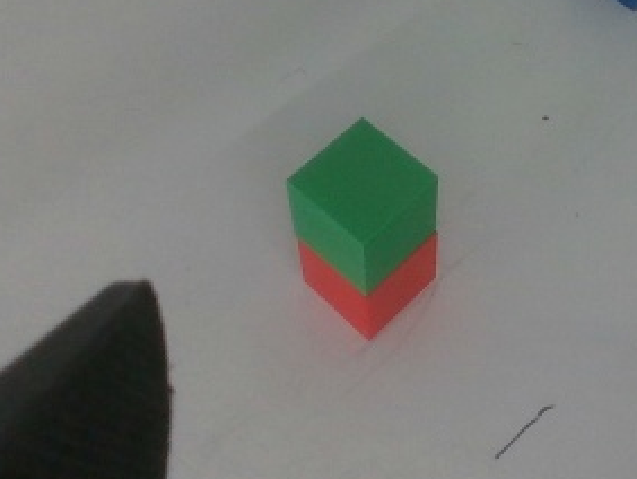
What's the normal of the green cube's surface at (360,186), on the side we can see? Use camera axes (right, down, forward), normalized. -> (-0.05, -0.38, -0.93)
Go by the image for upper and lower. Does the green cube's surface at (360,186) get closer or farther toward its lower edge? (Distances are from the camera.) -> closer
